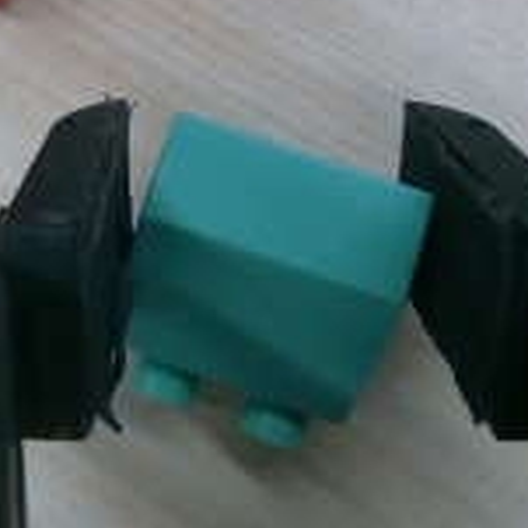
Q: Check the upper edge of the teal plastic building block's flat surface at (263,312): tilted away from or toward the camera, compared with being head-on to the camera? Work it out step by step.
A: Normal (right, down, forward): [-0.10, 0.48, -0.87]
Result: Toward
